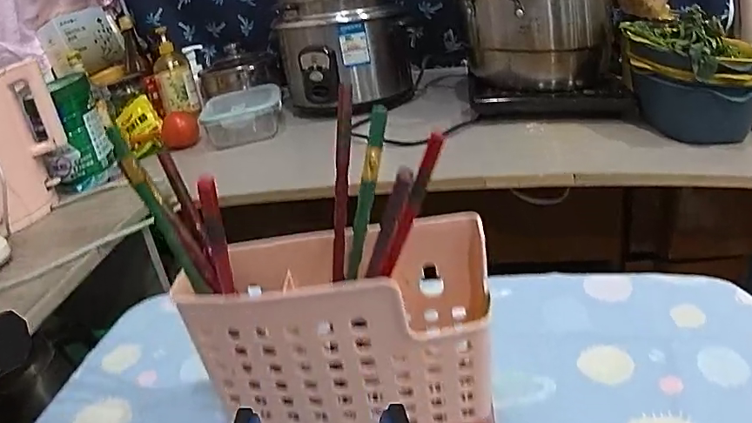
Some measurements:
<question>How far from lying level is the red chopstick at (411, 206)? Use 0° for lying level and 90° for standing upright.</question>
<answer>62°</answer>
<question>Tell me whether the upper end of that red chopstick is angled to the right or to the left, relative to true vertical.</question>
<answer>right</answer>
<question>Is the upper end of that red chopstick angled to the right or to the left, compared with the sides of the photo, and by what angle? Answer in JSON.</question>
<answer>{"direction": "right", "degrees": 21}</answer>
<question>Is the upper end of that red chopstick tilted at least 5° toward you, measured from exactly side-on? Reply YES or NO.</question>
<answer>YES</answer>
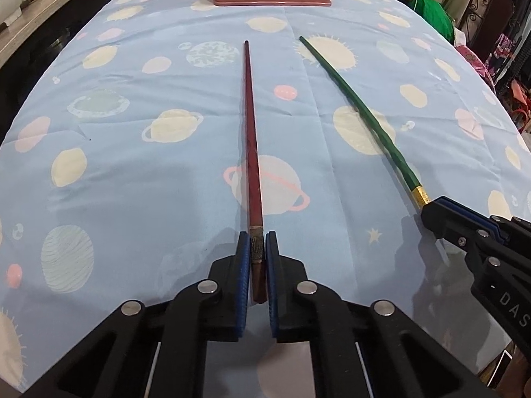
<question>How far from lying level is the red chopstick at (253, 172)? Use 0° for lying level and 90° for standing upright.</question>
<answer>2°</answer>
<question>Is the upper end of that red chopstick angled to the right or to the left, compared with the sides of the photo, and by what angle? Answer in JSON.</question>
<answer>{"direction": "left", "degrees": 3}</answer>
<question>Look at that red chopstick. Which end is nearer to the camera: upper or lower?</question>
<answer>lower</answer>
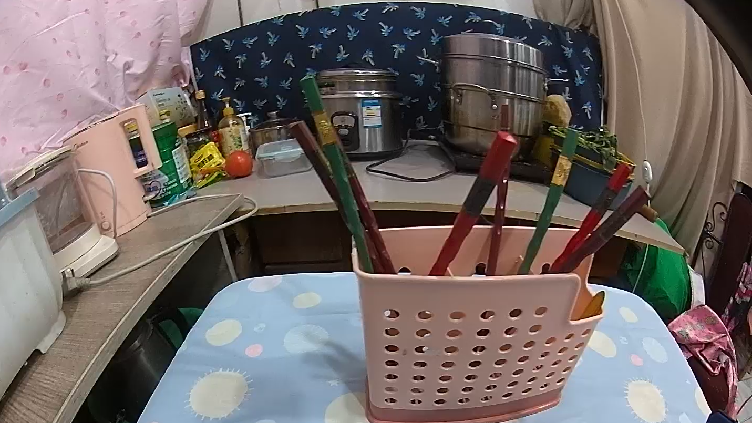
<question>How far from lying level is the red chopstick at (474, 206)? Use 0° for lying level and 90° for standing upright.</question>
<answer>67°</answer>
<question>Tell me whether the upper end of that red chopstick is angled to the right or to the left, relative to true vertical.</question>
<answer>right</answer>
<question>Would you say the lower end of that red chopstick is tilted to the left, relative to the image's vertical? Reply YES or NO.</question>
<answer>YES</answer>
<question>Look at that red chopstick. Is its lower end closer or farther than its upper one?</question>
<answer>farther</answer>
